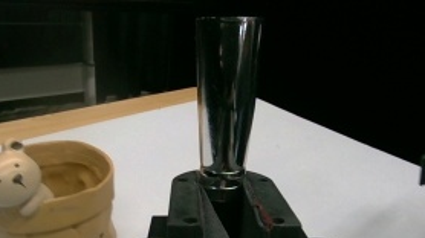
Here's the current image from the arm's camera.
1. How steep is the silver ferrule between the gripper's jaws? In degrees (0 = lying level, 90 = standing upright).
79°
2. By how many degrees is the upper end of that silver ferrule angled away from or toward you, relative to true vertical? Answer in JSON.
{"direction": "away", "degrees": 4}
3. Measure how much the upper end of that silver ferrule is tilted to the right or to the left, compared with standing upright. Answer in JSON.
{"direction": "left", "degrees": 10}
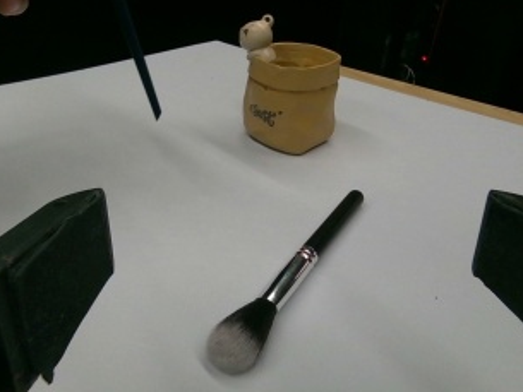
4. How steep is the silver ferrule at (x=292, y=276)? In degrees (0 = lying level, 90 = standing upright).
1°
